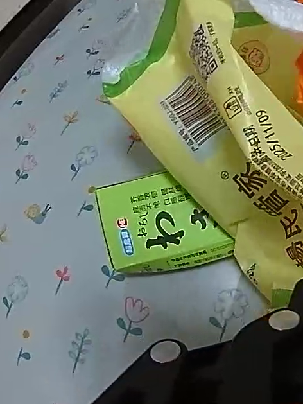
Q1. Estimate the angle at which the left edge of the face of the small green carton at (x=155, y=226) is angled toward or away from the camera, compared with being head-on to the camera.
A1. 17° away.

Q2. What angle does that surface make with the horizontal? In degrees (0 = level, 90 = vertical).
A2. 10°.

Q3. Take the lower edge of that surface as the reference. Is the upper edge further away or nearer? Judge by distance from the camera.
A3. Further away.

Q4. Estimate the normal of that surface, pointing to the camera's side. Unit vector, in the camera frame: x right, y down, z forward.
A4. x=-0.29, y=-0.34, z=-0.90

